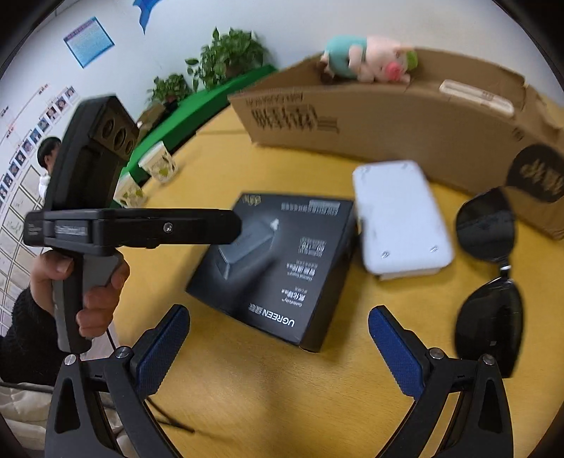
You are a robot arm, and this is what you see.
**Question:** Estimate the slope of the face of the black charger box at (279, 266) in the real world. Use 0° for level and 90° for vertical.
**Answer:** 2 deg.

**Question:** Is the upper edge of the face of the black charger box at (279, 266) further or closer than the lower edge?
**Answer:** Further.

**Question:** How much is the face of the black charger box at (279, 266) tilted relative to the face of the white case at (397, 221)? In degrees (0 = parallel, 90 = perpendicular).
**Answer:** 3 deg.

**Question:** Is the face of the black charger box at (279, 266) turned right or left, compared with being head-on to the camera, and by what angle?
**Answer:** Left by 25 deg.

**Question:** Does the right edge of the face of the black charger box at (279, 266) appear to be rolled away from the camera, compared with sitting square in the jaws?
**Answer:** No.

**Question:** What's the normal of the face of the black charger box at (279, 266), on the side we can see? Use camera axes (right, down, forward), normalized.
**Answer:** x=-0.37, y=-0.54, z=-0.75

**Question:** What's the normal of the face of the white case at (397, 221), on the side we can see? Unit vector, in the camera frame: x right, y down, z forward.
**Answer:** x=-0.35, y=-0.59, z=-0.73

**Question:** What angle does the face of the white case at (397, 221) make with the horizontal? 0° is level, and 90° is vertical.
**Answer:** 1 deg.

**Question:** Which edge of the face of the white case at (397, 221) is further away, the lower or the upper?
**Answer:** Upper.

